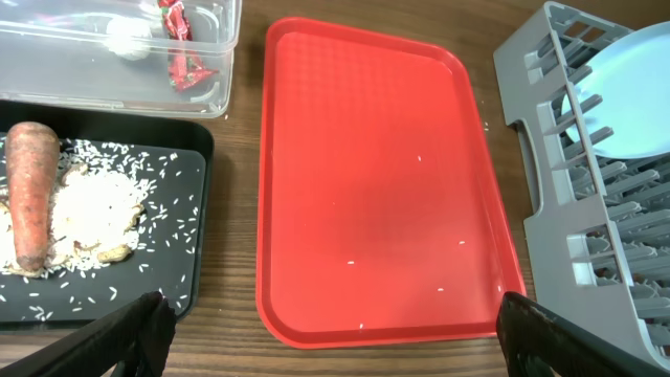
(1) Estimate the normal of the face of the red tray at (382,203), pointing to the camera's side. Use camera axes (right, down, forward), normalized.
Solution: (0.27, -0.40, -0.87)
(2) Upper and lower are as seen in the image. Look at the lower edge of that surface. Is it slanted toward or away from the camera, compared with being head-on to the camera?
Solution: Toward
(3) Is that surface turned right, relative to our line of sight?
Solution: Yes
